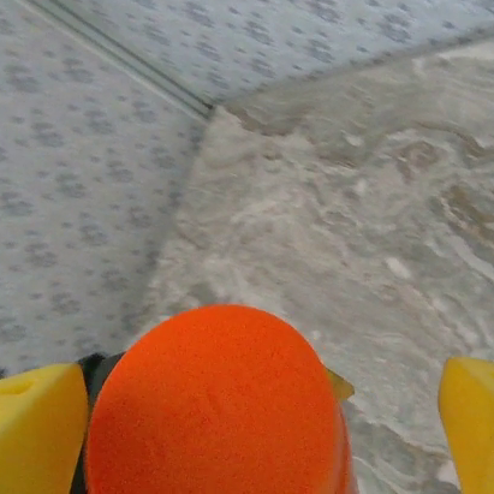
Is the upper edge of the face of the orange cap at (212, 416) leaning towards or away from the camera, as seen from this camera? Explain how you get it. Normal (right, down, forward): (-0.15, -0.55, -0.82)
Result: Away.
